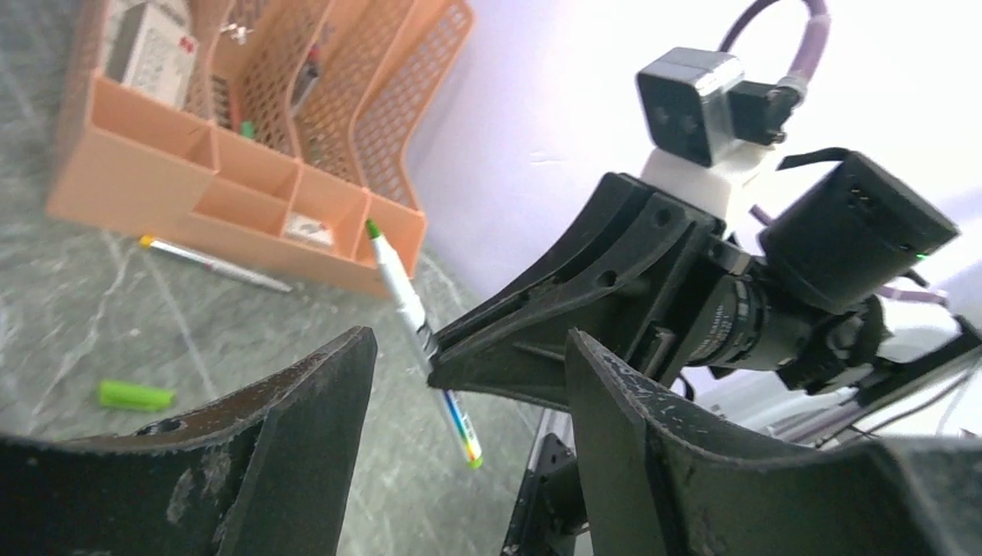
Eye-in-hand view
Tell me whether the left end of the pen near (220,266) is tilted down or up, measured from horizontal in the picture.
Up.

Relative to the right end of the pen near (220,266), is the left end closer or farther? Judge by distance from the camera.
Closer.

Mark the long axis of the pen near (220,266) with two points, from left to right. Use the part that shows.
(141,237) and (290,291)

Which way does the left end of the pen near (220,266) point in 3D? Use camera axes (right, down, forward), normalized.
[-0.67, -0.35, -0.66]

